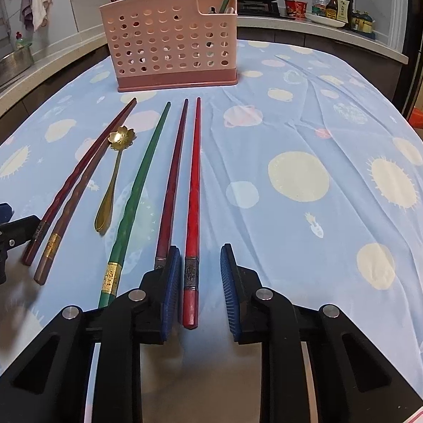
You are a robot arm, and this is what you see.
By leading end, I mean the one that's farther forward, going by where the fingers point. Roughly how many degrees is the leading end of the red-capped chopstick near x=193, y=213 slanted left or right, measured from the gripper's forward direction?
Right by 1°
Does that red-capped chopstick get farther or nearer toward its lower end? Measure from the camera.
Nearer
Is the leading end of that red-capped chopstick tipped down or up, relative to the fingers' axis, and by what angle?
Up by 36°
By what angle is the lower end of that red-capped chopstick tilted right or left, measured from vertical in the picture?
Left by 2°
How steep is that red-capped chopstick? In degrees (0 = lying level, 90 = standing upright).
1°
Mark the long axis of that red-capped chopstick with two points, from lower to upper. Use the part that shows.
x=189, y=328 and x=199, y=97
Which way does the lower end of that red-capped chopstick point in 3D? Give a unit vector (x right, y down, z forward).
(0.01, 0.81, -0.59)
